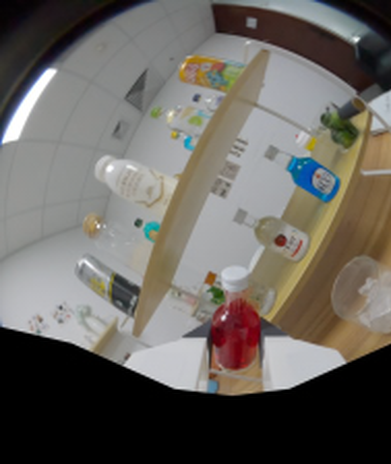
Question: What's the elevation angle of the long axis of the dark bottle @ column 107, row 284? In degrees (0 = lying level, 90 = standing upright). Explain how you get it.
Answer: Ends: right column 139, row 305; left column 78, row 260
Axis, left to right (right, down, forward): (0.89, 0.44, -0.12)
Up: (-0.90, -0.43, 0.10)
Result: 89°

